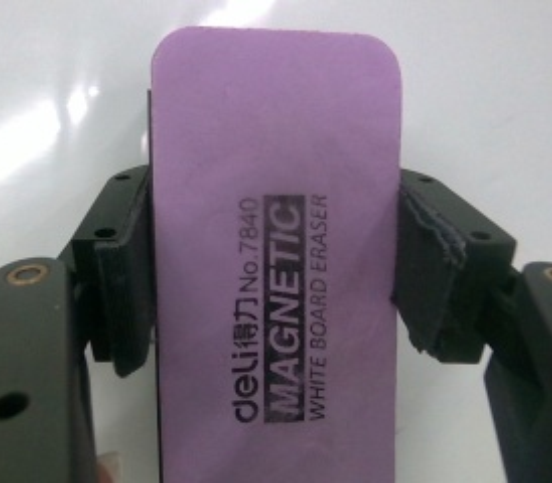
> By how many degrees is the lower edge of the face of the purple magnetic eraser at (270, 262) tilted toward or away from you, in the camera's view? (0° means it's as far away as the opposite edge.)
Away by 7 degrees.
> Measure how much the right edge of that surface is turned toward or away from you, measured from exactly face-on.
Away by 10 degrees.
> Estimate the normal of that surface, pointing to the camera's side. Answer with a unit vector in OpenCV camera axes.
(0.18, 0.07, -0.98)
